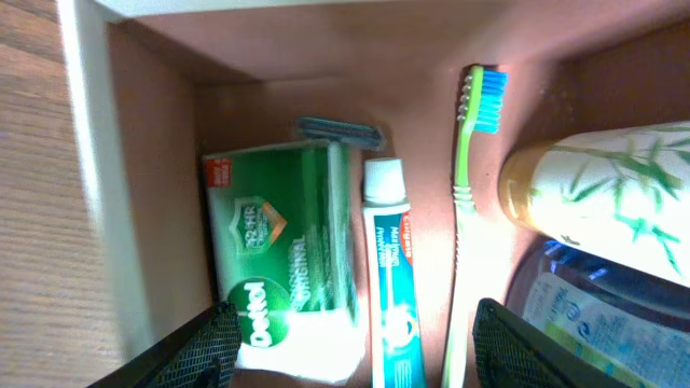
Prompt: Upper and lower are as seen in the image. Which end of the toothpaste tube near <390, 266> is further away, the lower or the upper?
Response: Lower.

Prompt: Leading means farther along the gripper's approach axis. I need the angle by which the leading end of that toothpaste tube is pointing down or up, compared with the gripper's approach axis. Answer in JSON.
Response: {"direction": "up", "degrees": 69}

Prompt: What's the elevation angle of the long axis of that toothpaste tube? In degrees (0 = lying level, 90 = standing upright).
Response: 2 degrees.

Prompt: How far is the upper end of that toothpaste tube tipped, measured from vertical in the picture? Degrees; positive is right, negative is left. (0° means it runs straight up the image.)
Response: -4

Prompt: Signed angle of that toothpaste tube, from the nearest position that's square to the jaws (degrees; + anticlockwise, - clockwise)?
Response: 6

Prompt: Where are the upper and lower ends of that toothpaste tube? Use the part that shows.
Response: <382, 159> and <400, 387>

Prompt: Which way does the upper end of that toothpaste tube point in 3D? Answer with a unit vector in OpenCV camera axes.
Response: (-0.09, -0.99, -0.09)

